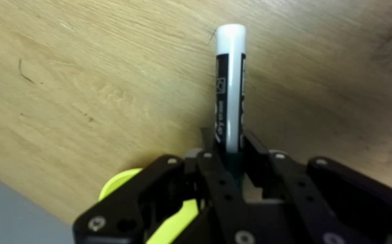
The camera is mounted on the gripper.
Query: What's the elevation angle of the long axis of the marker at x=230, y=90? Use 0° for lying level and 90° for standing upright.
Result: 17°
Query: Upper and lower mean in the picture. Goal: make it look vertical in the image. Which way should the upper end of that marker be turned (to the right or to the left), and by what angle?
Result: Turn it 1° left
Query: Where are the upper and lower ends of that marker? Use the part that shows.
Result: x=231, y=24 and x=228, y=152
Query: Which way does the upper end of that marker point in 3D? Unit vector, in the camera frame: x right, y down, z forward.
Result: (0.00, -0.99, -0.12)
